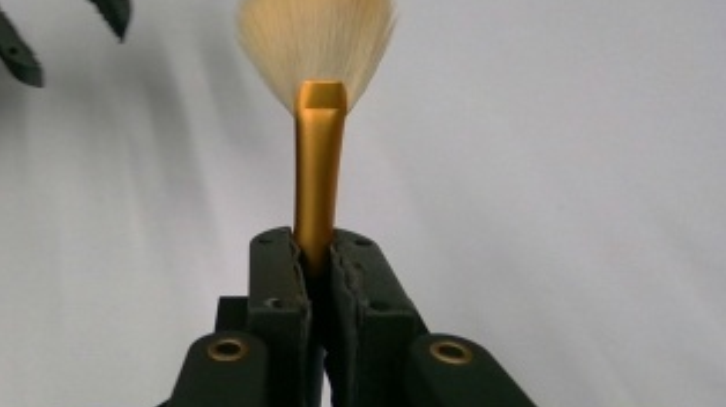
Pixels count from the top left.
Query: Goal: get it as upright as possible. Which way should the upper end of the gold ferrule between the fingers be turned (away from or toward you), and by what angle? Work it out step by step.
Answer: Ends: upper column 322, row 81; lower column 311, row 276
Axis, lower to upper (right, down, forward): [0.08, -0.94, -0.34]
Up: [0.00, -0.57, -0.82]
Result: turn it 34° toward me
